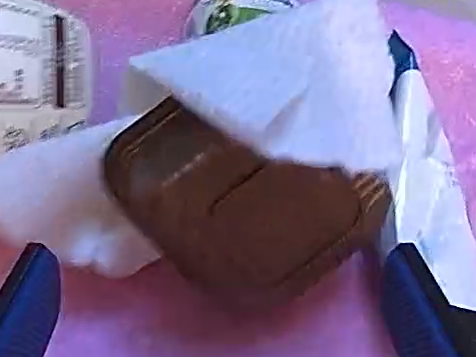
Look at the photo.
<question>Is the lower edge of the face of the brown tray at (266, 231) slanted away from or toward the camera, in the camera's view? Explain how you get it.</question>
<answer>Normal (right, down, forward): x=0.25, y=0.44, z=-0.86
Result: Away from the camera</answer>
